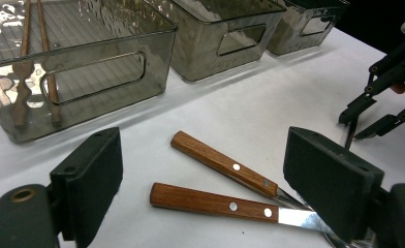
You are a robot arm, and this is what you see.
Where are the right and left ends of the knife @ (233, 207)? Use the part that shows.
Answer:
(332, 223) and (150, 193)
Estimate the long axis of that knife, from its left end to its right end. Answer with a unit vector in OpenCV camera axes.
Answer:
[0.97, 0.19, 0.15]
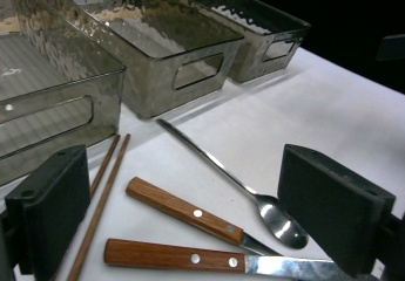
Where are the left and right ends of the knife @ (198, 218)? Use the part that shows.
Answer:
(128, 184) and (279, 257)
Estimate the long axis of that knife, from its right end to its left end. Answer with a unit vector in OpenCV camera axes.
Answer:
[-0.92, -0.40, 0.05]
